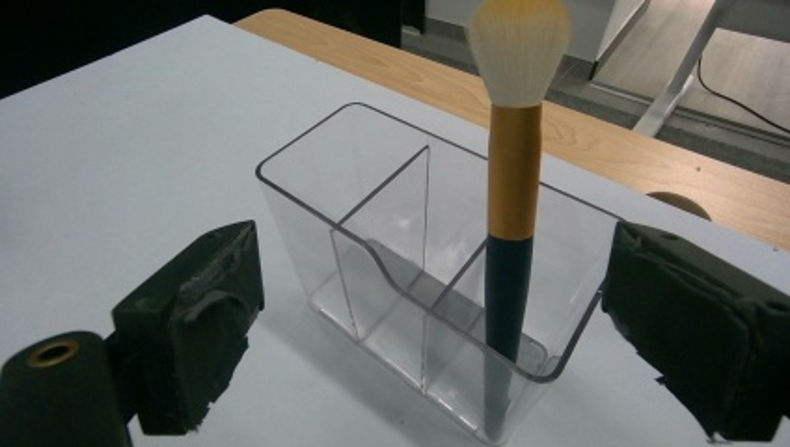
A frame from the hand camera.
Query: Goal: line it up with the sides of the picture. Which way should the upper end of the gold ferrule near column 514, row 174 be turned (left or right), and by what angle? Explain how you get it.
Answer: Ends: upper column 516, row 105; lower column 512, row 239
Result: turn it 2 degrees left
